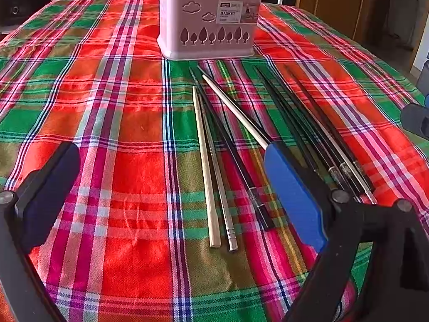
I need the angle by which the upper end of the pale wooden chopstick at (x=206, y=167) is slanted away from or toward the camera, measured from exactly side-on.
Away by 43 deg
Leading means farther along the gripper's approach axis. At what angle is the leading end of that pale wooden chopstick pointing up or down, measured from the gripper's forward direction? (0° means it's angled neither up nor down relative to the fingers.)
Up by 15 deg
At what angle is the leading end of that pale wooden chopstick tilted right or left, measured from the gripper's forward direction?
0 deg
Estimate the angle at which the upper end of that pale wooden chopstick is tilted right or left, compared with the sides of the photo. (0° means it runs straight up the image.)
Left by 7 deg
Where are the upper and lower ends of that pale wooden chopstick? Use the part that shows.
(x=194, y=86) and (x=215, y=247)
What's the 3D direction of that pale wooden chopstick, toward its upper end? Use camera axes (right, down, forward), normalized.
x=-0.13, y=-0.76, z=0.63
